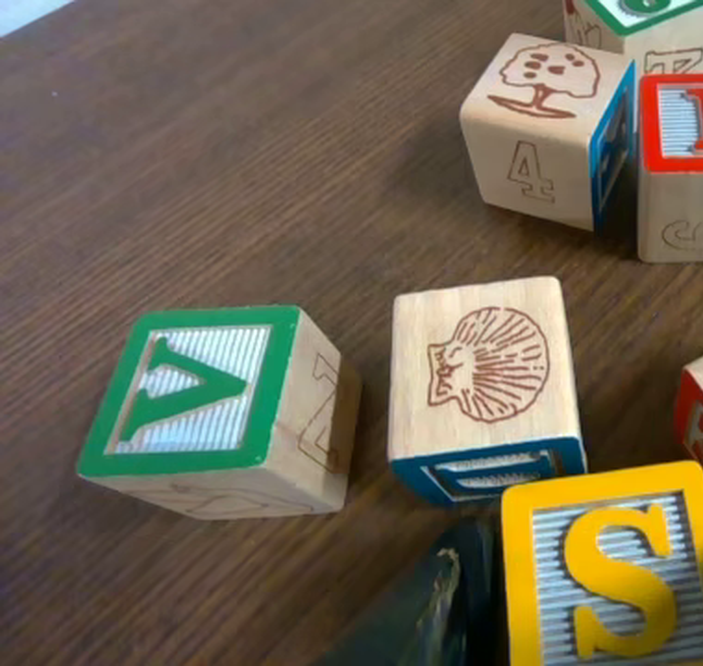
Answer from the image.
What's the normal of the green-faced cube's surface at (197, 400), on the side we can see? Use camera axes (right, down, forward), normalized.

[-0.36, -0.47, -0.81]

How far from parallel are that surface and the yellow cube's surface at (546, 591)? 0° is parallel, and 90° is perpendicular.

3°.

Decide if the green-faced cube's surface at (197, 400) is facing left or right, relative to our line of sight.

Left.

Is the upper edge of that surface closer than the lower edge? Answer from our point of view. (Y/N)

N

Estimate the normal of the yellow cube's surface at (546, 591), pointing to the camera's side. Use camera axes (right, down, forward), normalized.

[-0.37, -0.43, -0.82]

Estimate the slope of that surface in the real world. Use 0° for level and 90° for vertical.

4°.

